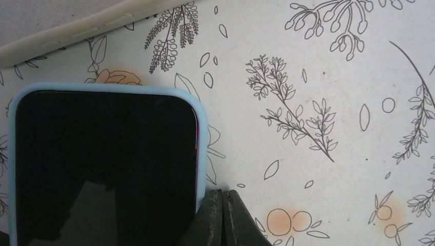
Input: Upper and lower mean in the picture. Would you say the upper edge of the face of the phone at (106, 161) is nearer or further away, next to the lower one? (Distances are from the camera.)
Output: nearer
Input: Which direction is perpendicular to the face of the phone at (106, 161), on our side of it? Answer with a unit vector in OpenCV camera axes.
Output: [-0.02, 0.12, -0.99]
